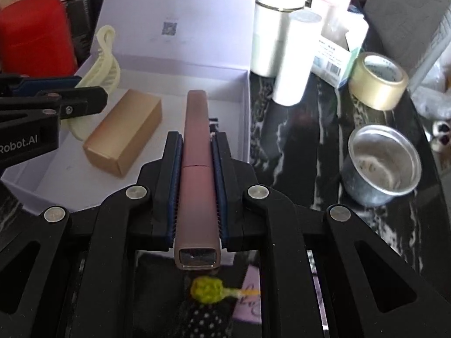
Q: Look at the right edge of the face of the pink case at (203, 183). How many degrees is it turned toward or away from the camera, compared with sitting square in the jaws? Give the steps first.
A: Normal (right, down, forward): [0.08, -0.71, -0.70]
Line between the fingertips: [0.99, -0.02, 0.11]
Result: Away by 1 deg.
